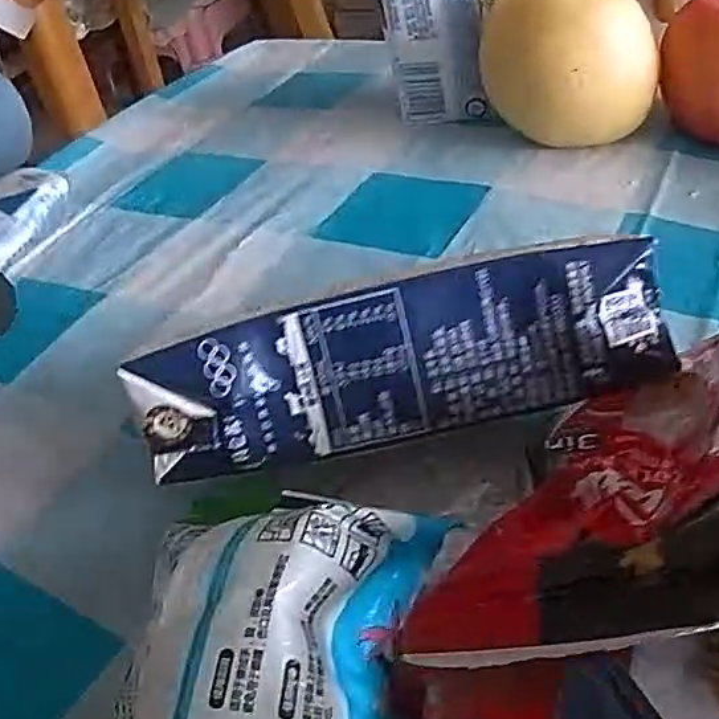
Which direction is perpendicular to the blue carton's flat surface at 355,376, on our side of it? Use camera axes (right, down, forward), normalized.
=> x=0.13, y=0.22, z=-0.97
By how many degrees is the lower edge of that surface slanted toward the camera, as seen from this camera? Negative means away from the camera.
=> -14
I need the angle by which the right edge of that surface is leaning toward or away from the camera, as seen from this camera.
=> 7° away
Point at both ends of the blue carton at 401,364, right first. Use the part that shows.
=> 668,303 and 132,428
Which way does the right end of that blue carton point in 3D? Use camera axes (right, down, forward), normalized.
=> x=0.97, y=-0.23, z=0.06
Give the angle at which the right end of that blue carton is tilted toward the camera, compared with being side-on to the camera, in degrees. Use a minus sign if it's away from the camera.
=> -7
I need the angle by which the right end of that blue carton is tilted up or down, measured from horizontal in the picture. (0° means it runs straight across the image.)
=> 13° up
